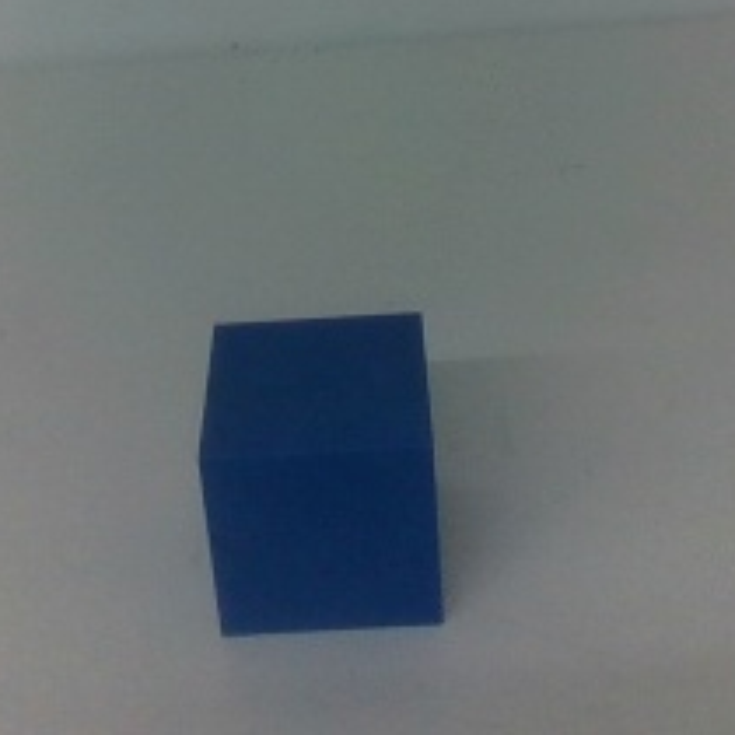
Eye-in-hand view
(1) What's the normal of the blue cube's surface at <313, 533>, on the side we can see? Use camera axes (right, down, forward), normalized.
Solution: [0.04, 0.58, -0.81]
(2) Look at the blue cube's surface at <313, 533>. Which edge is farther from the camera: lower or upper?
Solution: the lower edge
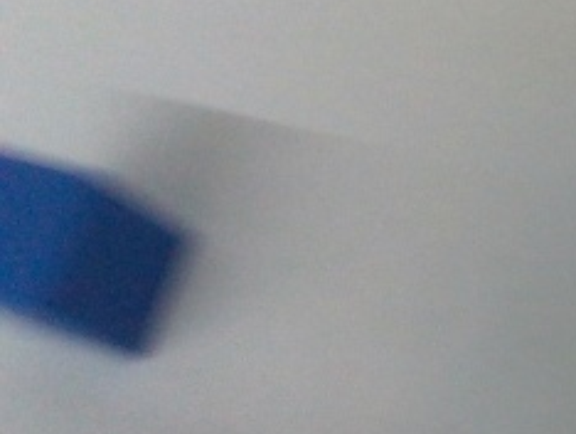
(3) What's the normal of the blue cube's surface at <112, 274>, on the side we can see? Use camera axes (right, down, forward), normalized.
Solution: [0.86, 0.19, -0.48]
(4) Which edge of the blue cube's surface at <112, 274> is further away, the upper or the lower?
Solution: the lower edge
